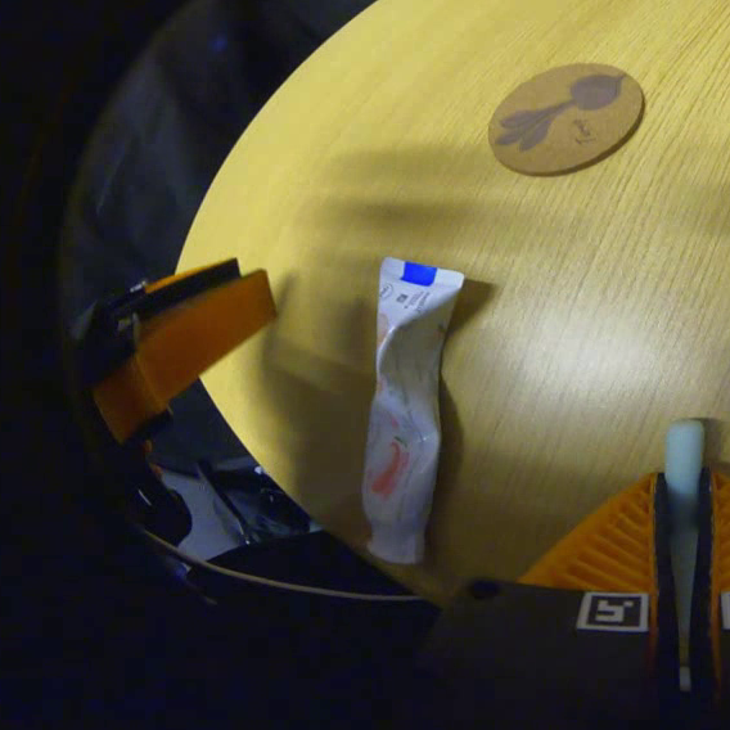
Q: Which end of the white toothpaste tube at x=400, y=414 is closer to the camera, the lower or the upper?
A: The upper end.
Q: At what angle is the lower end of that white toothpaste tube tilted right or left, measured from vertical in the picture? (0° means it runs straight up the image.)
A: Left by 4 degrees.
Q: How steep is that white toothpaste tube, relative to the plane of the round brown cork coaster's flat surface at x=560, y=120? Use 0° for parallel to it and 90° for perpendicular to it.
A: 3 degrees.
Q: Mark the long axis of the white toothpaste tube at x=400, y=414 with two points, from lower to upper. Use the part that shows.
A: x=406, y=564 and x=427, y=265
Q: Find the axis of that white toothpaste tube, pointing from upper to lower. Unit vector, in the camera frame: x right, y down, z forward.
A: [-0.15, 0.97, 0.19]
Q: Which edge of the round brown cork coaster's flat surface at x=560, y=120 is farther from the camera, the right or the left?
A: The left edge.
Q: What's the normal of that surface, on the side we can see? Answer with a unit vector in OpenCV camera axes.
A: [-0.74, -0.04, -0.67]
